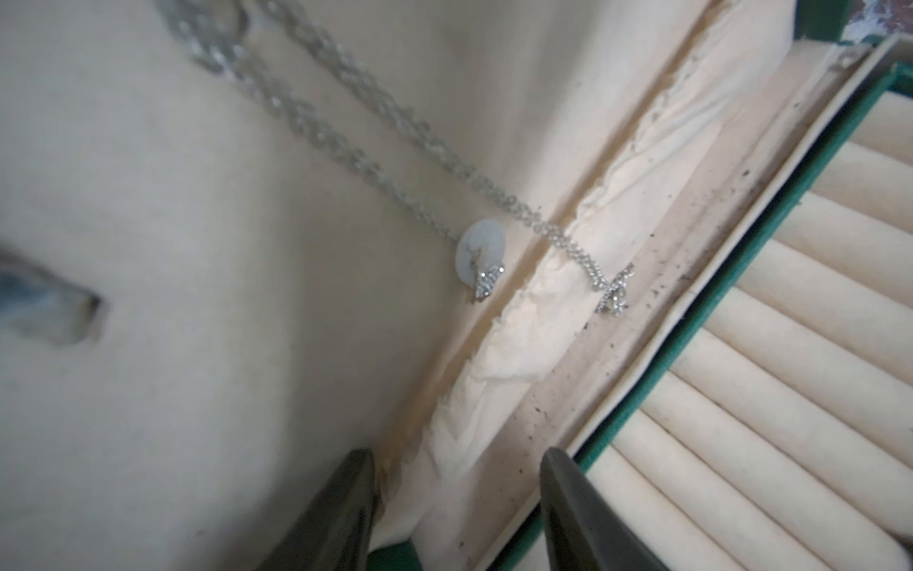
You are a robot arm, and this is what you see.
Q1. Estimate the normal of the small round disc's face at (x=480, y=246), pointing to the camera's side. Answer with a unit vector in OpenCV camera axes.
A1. [0.49, 0.46, -0.74]

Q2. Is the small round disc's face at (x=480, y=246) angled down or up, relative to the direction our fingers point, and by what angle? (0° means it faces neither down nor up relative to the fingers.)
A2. Down by 5°.

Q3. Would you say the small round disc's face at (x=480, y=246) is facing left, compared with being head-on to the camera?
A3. No.

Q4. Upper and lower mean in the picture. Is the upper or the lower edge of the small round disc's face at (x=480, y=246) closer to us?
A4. The upper edge.

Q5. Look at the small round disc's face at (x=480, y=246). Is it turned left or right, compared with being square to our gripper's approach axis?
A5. Right.

